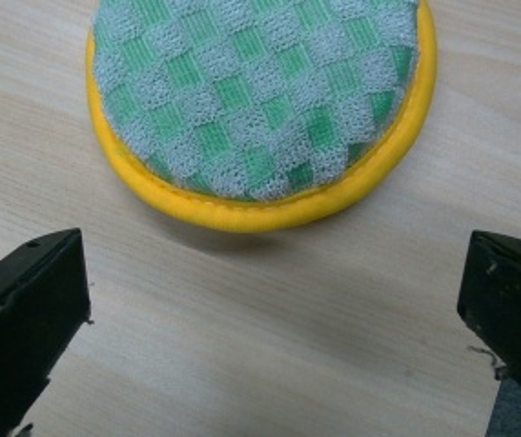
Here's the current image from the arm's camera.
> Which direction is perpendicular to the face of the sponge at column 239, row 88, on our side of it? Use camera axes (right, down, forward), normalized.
(-0.07, -0.10, -0.99)
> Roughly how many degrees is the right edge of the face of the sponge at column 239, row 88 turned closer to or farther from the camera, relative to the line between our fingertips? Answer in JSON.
{"direction": "closer", "degrees": 7}
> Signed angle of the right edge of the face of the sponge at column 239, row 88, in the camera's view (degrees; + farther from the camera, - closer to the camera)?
-7
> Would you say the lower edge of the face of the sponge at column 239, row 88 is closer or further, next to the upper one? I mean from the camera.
closer
